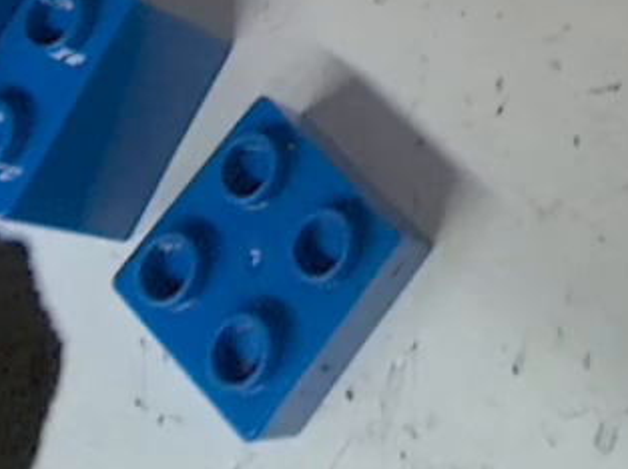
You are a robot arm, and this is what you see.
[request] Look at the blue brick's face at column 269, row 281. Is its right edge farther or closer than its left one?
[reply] closer
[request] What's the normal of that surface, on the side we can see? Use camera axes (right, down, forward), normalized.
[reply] x=-0.30, y=-0.11, z=-0.95
